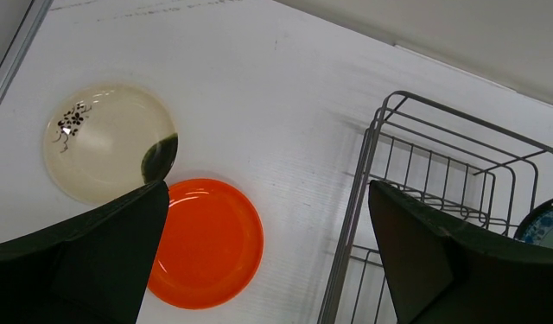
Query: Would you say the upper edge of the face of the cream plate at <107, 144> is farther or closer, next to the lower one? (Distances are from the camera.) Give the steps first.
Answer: Normal (right, down, forward): (0.17, -0.15, -0.97)
Result: Farther
